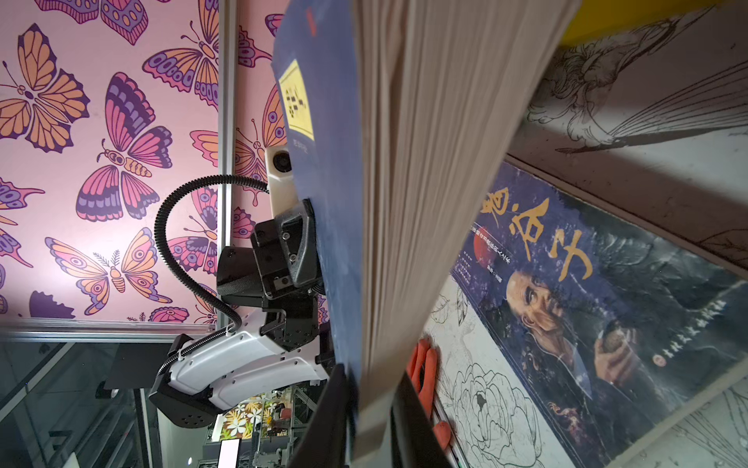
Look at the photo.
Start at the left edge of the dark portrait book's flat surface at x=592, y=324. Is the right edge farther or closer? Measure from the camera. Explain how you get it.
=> Normal (right, down, forward): x=-0.96, y=-0.03, z=-0.27
Result: closer
